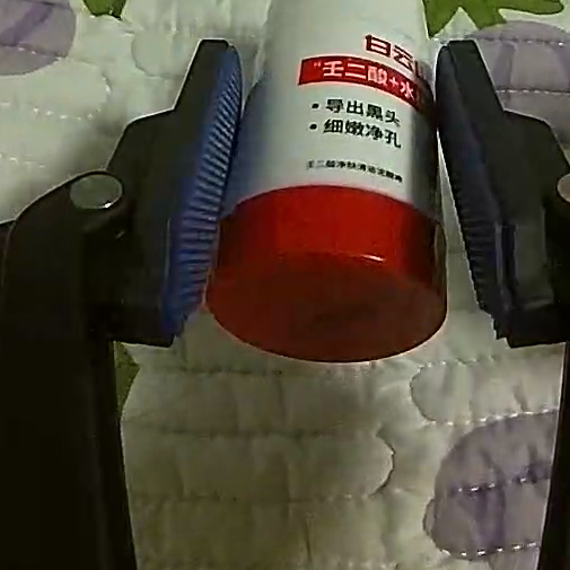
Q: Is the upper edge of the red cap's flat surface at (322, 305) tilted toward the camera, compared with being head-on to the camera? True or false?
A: true
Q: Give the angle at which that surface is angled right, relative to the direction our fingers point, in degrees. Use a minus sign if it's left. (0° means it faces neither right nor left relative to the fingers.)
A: -3
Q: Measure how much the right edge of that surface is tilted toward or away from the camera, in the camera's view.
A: 6° toward
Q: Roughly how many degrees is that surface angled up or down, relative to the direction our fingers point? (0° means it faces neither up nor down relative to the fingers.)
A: 10° down
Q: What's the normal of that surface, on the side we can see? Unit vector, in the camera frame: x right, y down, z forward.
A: (-0.09, 0.85, -0.52)
